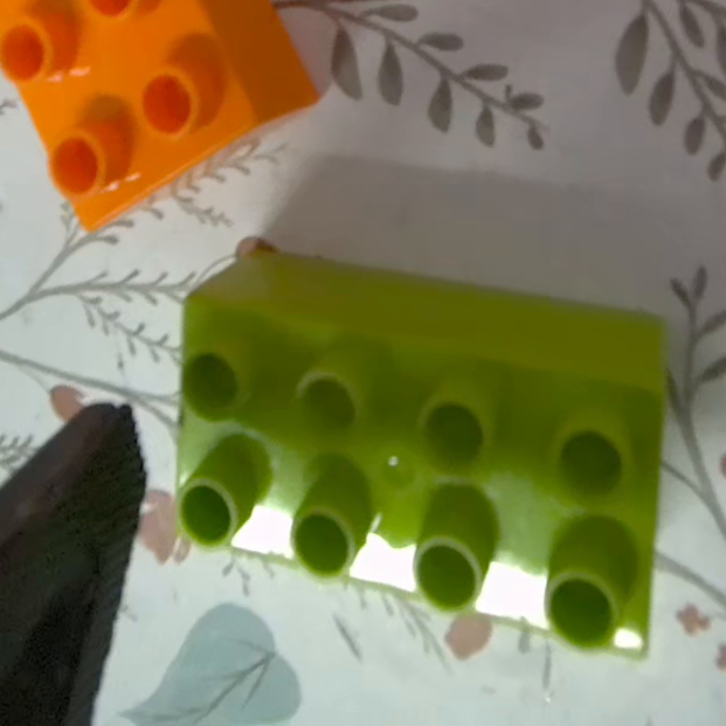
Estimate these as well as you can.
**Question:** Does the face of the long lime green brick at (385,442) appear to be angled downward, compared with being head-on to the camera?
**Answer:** yes

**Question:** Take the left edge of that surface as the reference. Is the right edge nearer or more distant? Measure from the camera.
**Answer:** nearer

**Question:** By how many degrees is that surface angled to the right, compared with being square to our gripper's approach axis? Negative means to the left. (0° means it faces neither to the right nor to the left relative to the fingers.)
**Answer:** -13

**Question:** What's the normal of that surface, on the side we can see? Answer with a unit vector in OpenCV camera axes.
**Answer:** x=-0.33, y=0.36, z=-0.88

